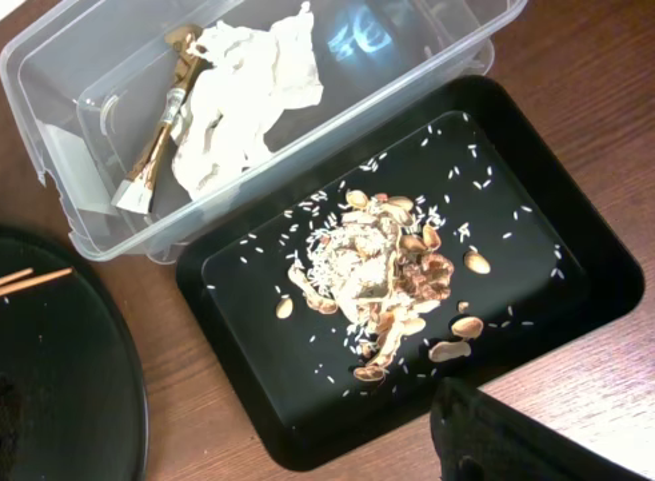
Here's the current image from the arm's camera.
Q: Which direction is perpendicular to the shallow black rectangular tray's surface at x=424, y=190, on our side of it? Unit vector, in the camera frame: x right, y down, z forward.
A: (-0.02, -0.09, -1.00)
